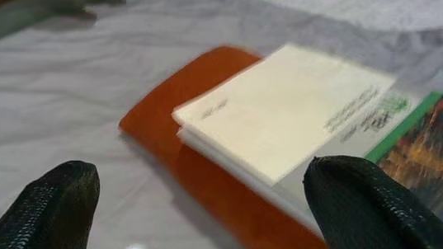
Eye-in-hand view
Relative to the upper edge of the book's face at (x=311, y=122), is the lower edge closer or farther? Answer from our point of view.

Closer

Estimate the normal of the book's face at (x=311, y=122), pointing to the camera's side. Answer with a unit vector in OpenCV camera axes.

x=-0.09, y=-0.77, z=-0.63

